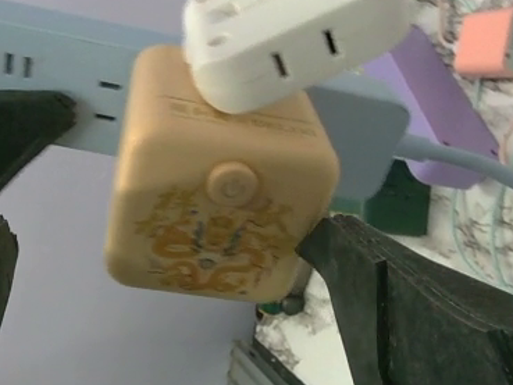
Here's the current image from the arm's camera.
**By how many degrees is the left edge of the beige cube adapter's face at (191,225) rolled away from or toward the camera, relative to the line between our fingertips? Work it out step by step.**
Normal (right, down, forward): x=0.10, y=0.59, z=-0.80
Line between the fingertips: x=0.99, y=-0.01, z=0.12
Result: 0°

